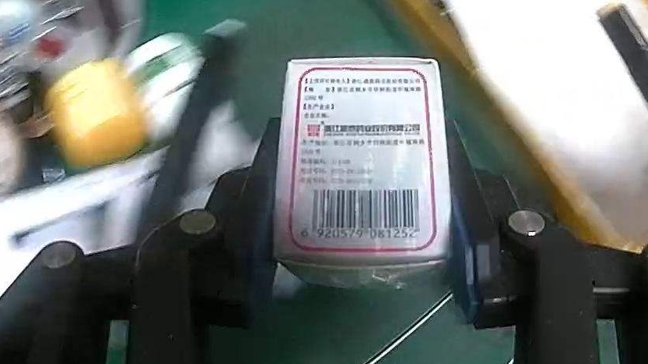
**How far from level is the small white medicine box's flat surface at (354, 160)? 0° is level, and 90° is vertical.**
8°.

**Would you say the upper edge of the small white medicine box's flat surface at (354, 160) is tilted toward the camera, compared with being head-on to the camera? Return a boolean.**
False

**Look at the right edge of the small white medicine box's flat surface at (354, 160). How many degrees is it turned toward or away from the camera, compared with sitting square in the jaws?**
3° away.

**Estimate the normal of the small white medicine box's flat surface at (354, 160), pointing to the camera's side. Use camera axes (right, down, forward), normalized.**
[-0.01, -0.38, -0.93]

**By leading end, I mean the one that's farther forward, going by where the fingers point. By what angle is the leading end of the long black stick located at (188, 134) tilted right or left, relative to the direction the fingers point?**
9° right.

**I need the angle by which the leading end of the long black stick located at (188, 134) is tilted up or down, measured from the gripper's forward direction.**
28° up.

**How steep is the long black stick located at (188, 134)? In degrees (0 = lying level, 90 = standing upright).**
1°.

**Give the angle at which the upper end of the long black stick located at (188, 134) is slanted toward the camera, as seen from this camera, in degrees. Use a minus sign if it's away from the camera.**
-27

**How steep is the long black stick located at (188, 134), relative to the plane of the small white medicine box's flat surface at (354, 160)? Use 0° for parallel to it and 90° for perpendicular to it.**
3°.

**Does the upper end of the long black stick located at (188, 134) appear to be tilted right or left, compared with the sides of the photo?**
Right.

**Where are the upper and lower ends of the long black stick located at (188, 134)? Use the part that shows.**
(235, 21) and (147, 249)

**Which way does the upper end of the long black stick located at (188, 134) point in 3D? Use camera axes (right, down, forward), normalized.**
[0.18, -0.89, 0.42]

